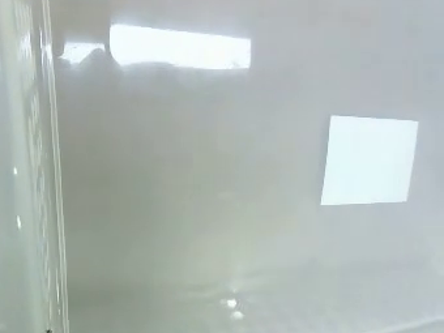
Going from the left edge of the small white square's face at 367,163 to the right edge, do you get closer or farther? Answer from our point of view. farther
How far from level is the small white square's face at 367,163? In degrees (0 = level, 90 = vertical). 3 degrees
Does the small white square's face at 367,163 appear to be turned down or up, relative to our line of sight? down
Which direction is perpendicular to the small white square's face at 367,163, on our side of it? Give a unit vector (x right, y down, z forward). x=0.38, y=0.29, z=-0.88
